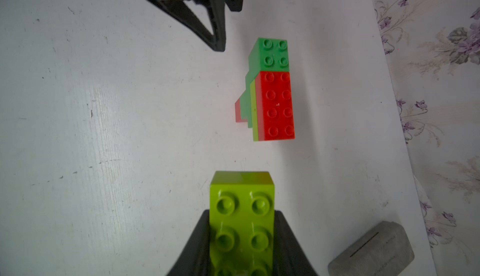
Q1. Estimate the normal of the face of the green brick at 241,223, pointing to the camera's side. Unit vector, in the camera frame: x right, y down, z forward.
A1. (0.03, 0.08, -1.00)

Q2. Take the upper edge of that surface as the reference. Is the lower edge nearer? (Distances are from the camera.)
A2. no

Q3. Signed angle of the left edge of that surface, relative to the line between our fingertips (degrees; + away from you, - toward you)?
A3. -3

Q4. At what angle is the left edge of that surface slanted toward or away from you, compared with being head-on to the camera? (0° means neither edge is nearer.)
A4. toward by 2°

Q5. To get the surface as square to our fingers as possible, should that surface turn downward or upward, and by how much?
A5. turn it down by 26°

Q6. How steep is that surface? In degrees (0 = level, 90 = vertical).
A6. 13°

